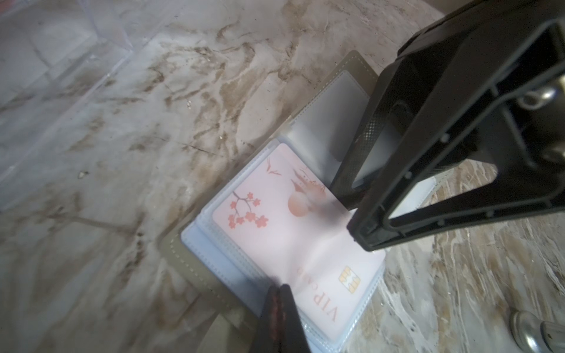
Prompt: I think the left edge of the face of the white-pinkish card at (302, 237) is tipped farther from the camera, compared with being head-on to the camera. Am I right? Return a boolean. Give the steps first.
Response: Normal (right, down, forward): (0.28, -0.25, -0.93)
Result: false

